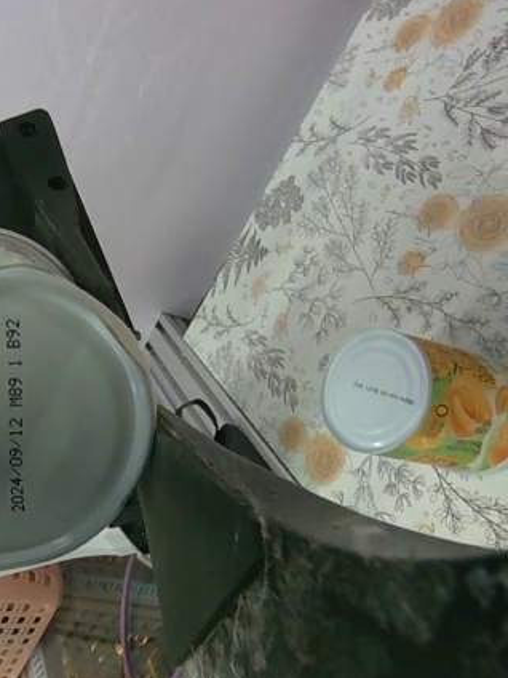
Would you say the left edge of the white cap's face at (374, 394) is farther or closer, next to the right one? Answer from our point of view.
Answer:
farther
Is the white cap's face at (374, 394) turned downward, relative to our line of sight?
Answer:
nope
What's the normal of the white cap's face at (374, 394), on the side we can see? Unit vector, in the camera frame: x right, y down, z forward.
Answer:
[-0.76, -0.20, -0.61]
